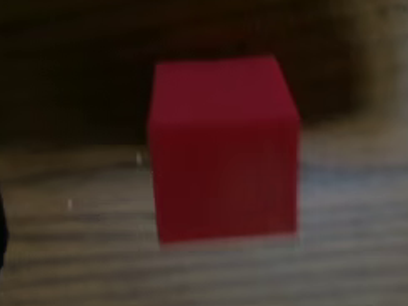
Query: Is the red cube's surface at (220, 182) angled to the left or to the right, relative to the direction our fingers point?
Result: To the right
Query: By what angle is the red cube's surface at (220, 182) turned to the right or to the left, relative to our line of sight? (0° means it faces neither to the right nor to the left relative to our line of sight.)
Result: To the right by 5 degrees
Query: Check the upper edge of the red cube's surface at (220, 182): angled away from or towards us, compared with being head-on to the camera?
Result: Towards us
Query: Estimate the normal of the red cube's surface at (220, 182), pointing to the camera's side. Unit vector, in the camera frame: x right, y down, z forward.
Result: x=0.04, y=0.48, z=-0.87
